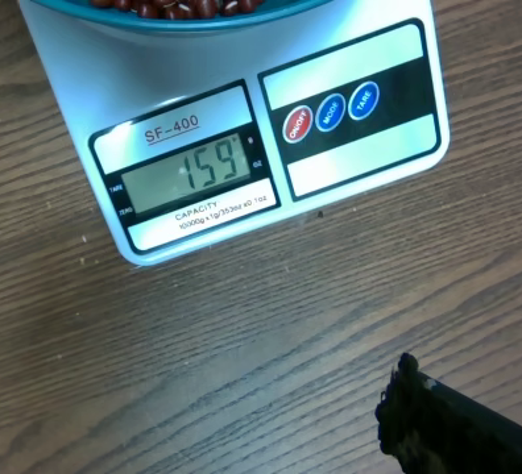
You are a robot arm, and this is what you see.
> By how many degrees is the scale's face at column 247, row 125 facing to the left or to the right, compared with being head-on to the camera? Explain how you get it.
Normal (right, down, forward): (0.21, 0.29, -0.93)
Result: 11° to the right
